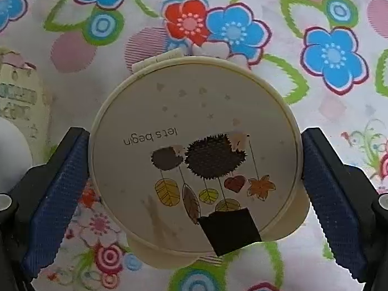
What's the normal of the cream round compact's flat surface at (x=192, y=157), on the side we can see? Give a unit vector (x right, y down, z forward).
(-0.04, 0.26, -0.96)

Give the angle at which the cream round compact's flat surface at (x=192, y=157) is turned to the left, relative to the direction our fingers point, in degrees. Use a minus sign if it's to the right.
2

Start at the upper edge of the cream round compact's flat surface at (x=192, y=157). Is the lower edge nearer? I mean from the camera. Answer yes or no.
no

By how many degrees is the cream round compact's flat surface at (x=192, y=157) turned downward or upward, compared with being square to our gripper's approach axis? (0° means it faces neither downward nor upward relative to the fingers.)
upward by 16°

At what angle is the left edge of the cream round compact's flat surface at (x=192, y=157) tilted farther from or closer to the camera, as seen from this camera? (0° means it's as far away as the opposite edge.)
farther from the camera by 2°

